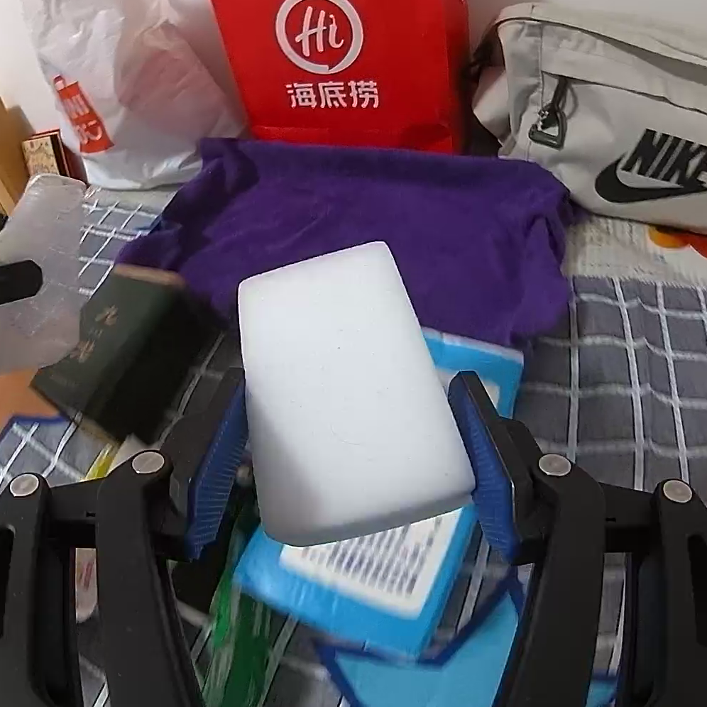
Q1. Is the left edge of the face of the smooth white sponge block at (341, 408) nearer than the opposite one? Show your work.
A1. Normal (right, down, forward): x=-0.16, y=-0.40, z=-0.90
Result: no

